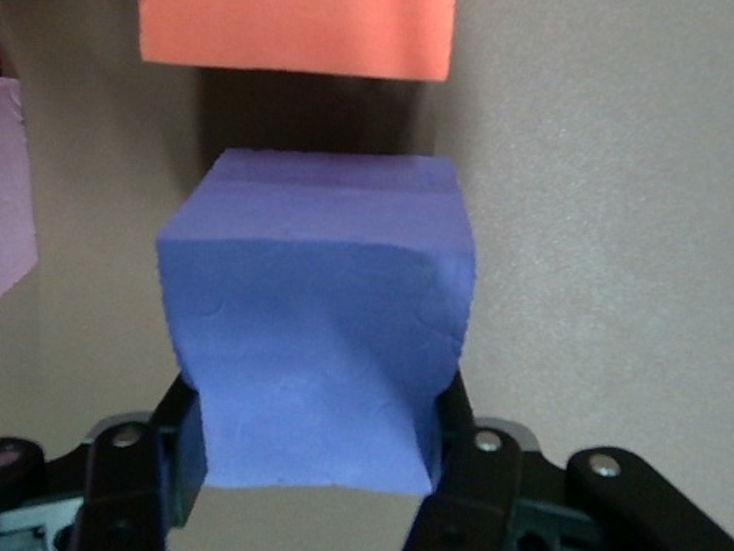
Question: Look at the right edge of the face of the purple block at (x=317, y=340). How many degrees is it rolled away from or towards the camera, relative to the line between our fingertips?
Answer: 1 degree towards the camera

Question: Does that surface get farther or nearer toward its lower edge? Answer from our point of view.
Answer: farther

